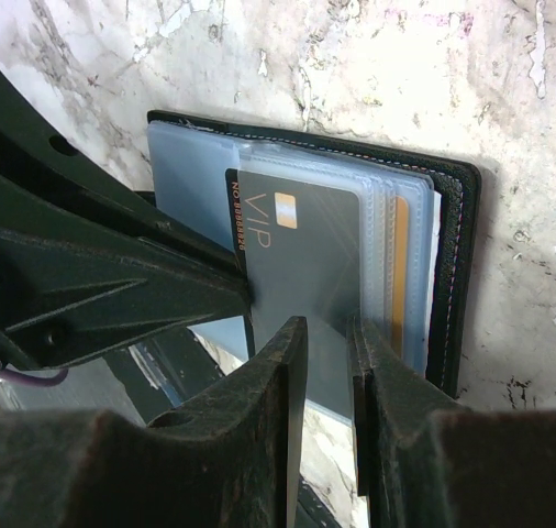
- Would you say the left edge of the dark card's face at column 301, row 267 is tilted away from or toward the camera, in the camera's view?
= Away from the camera.
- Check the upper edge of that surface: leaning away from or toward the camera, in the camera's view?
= Toward the camera.
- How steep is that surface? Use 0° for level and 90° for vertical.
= 7°.
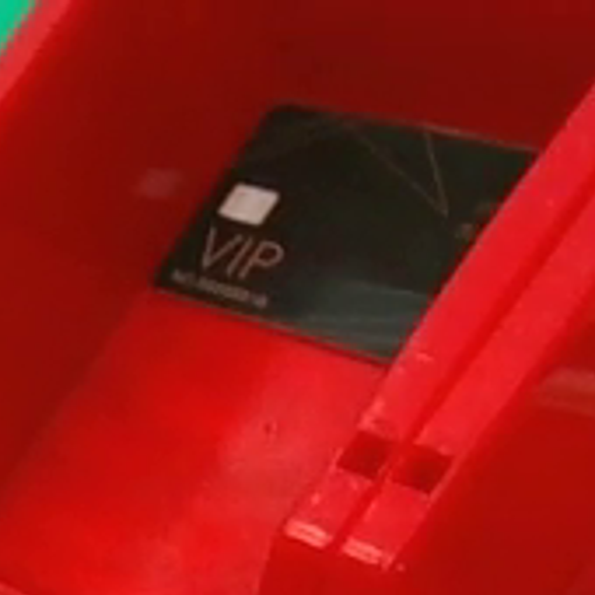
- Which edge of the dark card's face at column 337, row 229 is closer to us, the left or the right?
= The right edge.
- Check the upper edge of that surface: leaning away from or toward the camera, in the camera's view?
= Away from the camera.
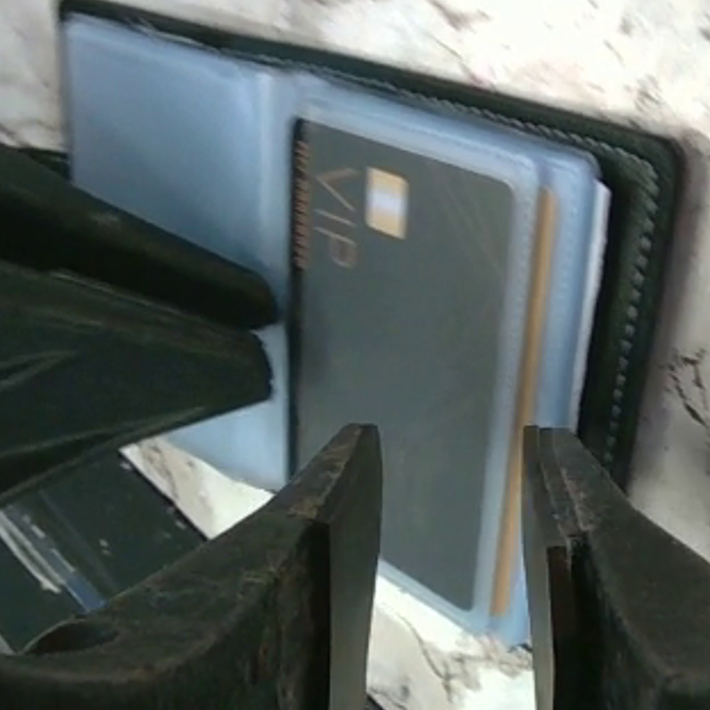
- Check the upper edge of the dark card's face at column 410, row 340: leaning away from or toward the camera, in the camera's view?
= Toward the camera.
